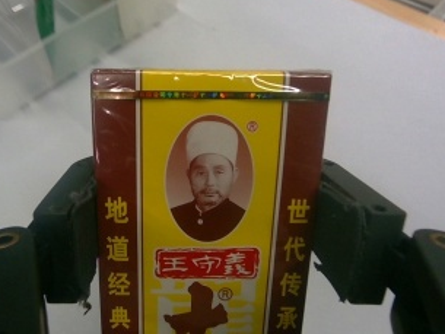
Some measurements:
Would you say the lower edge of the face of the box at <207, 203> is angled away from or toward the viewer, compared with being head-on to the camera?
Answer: Away
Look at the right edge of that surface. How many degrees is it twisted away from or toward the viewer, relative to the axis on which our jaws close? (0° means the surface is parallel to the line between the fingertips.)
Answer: 0°
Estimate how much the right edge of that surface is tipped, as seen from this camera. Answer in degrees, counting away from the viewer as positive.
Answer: 6
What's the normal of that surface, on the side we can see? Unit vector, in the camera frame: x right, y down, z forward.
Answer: [0.15, 0.22, -0.96]
